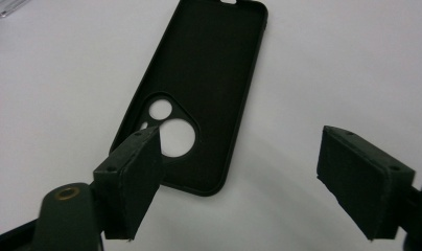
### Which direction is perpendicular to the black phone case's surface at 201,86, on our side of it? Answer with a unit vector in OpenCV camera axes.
[-0.07, -0.34, -0.94]

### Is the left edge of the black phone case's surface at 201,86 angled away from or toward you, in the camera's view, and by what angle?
away from me by 7 degrees

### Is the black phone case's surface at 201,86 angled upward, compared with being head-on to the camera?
yes

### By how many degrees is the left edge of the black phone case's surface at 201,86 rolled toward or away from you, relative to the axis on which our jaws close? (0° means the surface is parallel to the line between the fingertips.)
away from me by 2 degrees

